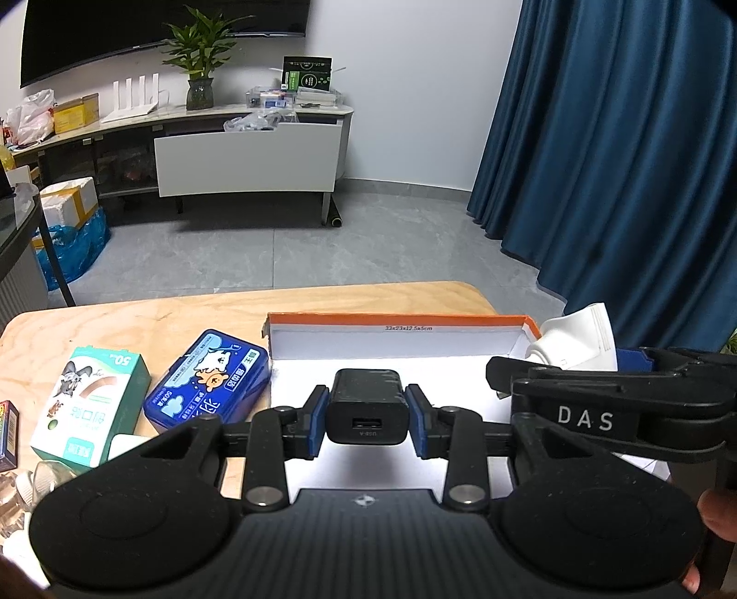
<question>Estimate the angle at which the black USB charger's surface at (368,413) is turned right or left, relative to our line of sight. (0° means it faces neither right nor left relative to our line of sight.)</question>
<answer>left by 2°</answer>
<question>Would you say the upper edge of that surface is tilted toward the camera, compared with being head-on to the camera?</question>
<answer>yes</answer>
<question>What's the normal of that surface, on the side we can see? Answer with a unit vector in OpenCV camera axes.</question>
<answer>[-0.04, 0.07, -1.00]</answer>
